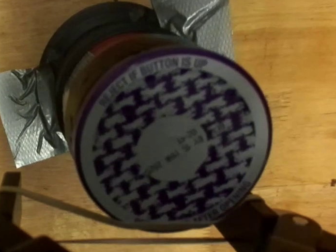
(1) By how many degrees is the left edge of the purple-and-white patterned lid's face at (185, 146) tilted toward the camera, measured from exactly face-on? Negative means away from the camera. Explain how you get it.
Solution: Normal (right, down, forward): x=0.29, y=0.36, z=-0.89
Result: 21
